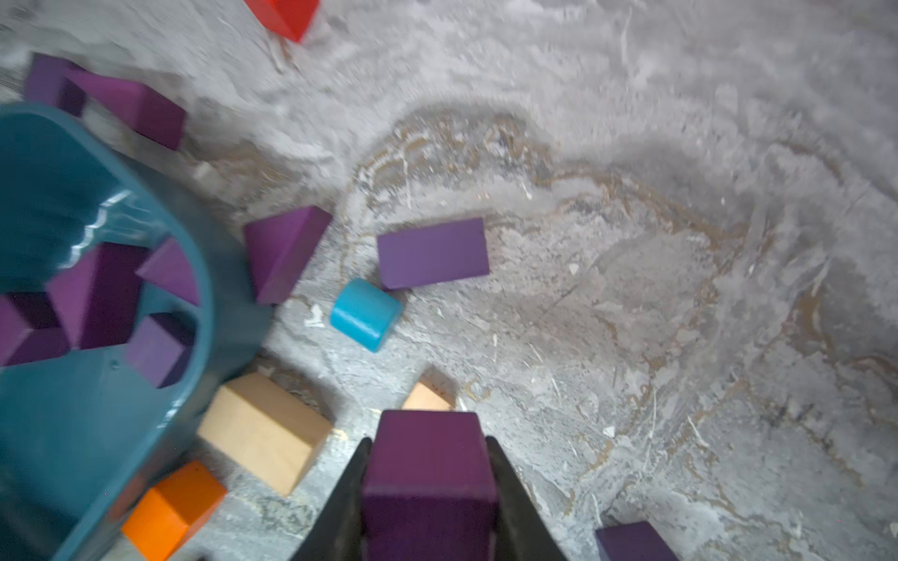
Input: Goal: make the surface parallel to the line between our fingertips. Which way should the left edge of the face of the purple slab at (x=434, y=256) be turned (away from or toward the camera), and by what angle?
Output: turn it 5° toward the camera
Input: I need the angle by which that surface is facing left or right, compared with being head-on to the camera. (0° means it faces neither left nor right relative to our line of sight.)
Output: 5° left
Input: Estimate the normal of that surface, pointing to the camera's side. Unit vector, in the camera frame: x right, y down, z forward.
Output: x=-0.04, y=-0.02, z=-1.00
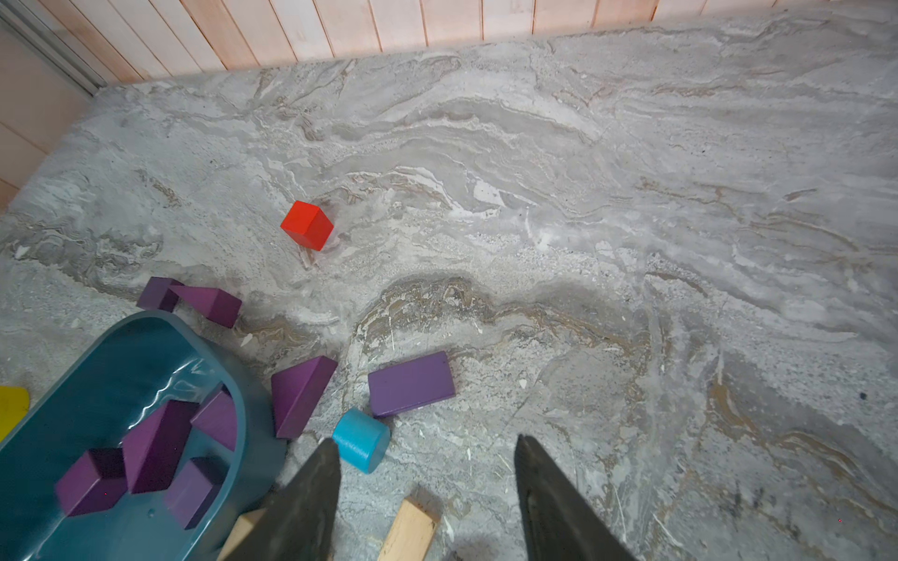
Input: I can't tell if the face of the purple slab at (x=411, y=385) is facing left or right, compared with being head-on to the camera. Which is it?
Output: left
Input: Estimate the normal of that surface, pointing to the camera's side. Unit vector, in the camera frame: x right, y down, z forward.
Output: x=-0.14, y=-0.41, z=-0.90
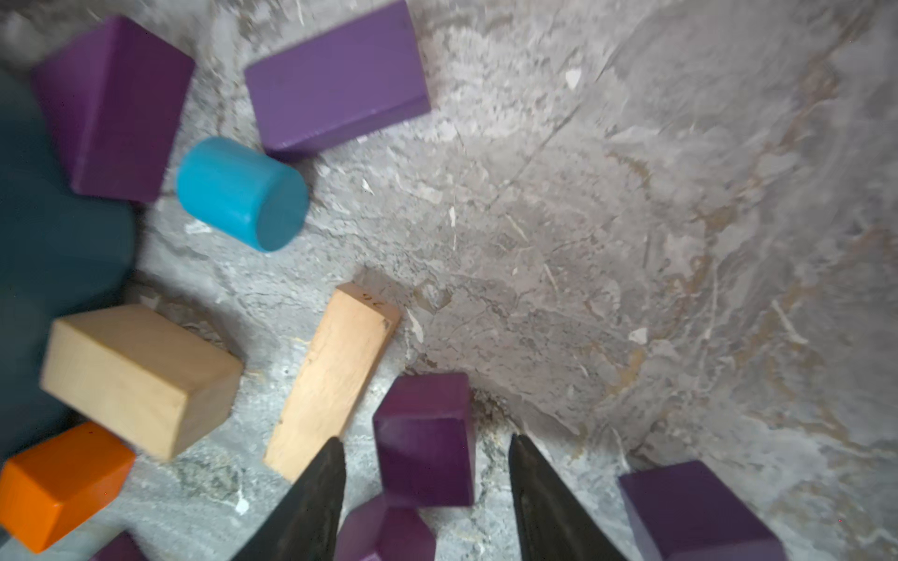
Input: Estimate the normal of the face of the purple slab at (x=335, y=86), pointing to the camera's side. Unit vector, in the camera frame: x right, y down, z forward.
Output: x=-0.10, y=0.13, z=-0.99
